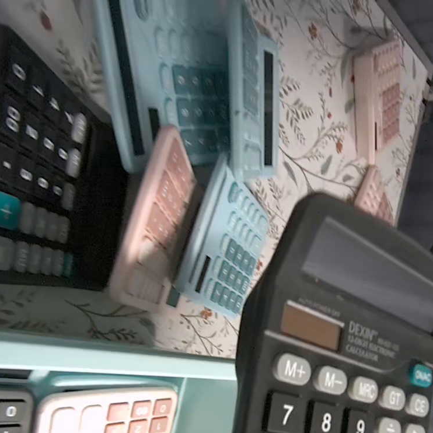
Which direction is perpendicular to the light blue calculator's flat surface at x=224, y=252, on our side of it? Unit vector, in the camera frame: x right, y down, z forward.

x=0.81, y=0.18, z=-0.56

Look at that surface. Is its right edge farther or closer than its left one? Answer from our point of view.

Farther.

